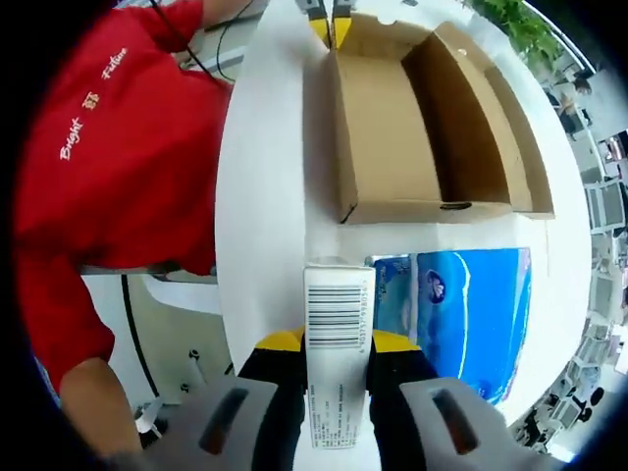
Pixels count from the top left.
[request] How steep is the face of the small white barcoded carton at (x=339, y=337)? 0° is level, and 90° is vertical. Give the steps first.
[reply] Normal (right, down, forward): x=0.00, y=-0.08, z=-1.00
Up: x=-0.02, y=-0.10, z=-1.00
Result: 1 degree
